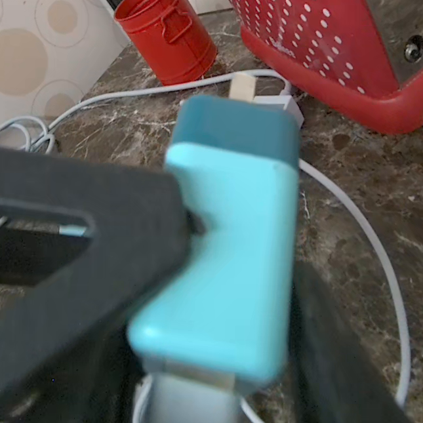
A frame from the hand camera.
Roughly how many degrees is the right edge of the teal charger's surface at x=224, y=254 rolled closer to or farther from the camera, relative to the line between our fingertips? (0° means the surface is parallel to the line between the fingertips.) farther by 4 degrees
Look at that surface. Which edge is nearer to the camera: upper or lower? lower
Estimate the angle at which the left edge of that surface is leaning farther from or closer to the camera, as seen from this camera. closer by 6 degrees
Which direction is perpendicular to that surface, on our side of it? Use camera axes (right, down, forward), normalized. (0.08, -0.27, -0.96)
